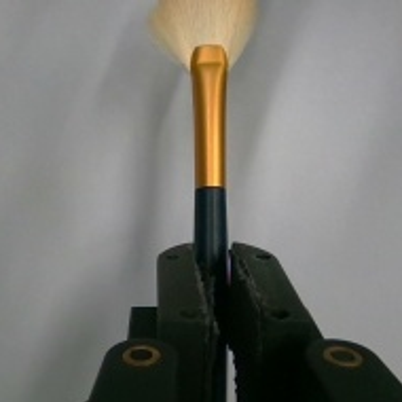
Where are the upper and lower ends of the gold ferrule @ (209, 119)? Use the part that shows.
(209, 45) and (209, 187)
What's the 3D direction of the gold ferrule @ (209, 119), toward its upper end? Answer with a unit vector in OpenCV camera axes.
x=0.00, y=-0.99, z=0.11
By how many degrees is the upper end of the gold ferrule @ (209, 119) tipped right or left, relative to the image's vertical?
0°
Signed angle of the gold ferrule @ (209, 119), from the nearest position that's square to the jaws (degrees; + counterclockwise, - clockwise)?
0
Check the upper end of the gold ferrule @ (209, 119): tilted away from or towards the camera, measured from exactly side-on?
away from the camera
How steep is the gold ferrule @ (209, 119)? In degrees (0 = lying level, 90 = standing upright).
9°
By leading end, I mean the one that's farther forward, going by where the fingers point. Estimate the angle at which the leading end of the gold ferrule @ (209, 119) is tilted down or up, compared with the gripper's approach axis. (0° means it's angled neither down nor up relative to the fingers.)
up by 72°
